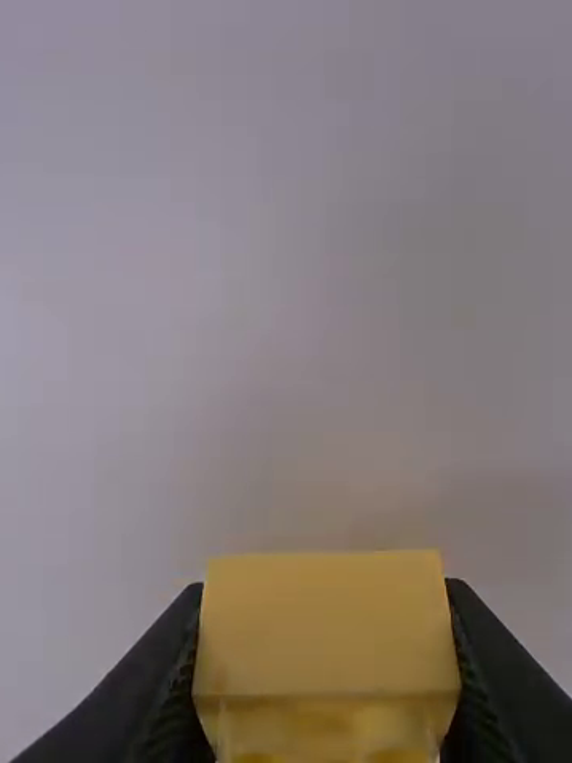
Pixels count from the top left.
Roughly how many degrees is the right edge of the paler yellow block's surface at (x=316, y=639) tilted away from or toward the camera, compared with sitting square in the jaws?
1 deg toward
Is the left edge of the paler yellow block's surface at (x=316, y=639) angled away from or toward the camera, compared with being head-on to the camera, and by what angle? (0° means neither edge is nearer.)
3 deg away
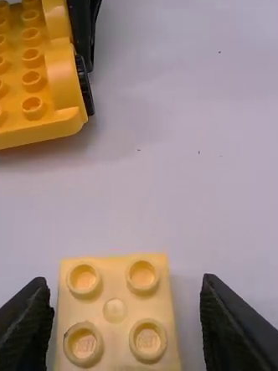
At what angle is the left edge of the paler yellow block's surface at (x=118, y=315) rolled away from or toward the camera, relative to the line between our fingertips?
4 deg away
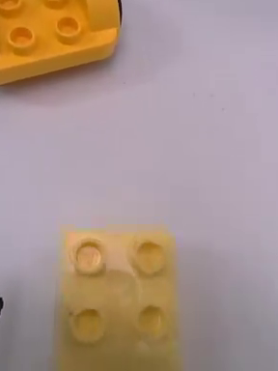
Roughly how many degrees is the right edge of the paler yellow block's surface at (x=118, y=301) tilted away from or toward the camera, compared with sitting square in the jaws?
5 deg away
